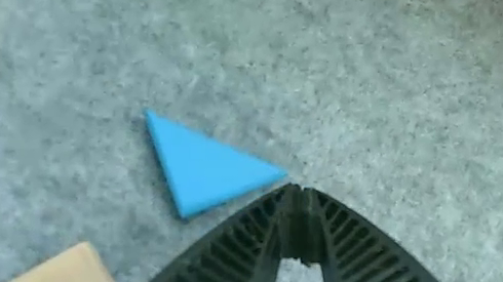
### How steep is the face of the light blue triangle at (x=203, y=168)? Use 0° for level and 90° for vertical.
3 deg.

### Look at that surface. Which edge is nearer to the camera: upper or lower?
Lower.

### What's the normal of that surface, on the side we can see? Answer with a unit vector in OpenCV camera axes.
(0.16, -0.27, -0.95)

